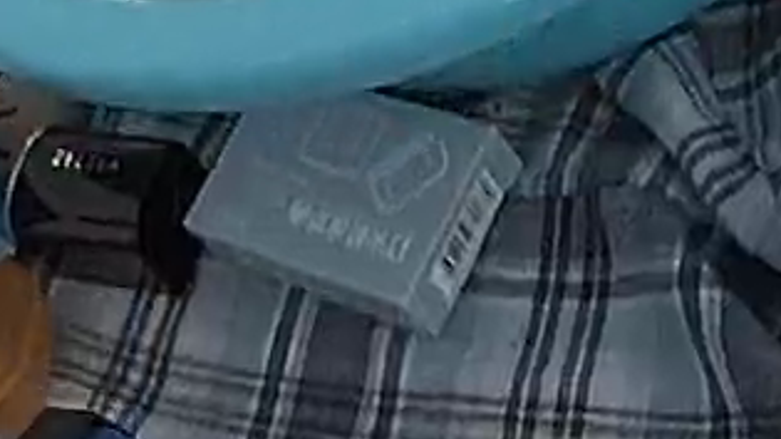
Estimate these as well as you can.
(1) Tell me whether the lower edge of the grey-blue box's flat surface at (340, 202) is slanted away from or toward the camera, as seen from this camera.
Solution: toward the camera
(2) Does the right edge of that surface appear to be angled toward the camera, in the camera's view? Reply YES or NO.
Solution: YES
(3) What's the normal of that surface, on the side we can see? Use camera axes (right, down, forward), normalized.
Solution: (-0.36, -0.45, -0.82)
